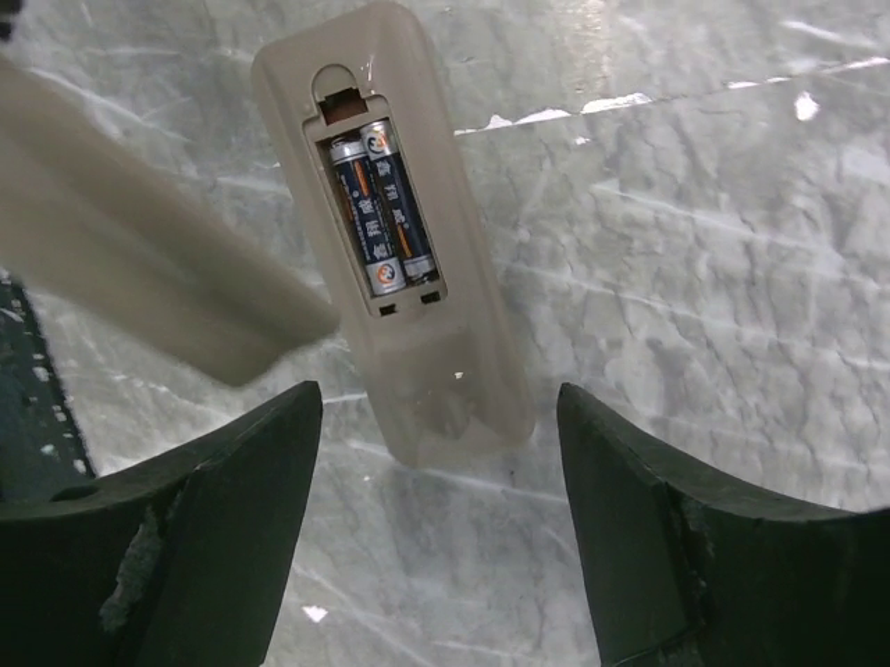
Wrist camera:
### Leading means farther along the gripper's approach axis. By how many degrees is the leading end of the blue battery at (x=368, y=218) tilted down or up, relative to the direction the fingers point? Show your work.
Ends: upper (x=343, y=140); lower (x=391, y=292)
Axis, lower to upper (right, down, forward): (-0.28, -0.92, -0.27)
Fingers: (0.02, -0.77, 0.64)
Result: 56 deg up

